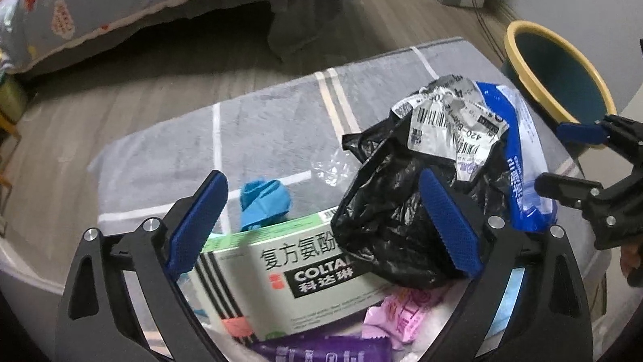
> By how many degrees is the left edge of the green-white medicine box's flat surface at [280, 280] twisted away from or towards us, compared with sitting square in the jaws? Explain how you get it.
Normal (right, down, forward): x=0.27, y=0.00, z=-0.96
Line between the fingertips: x=1.00, y=0.00, z=0.00
Result: 15° towards
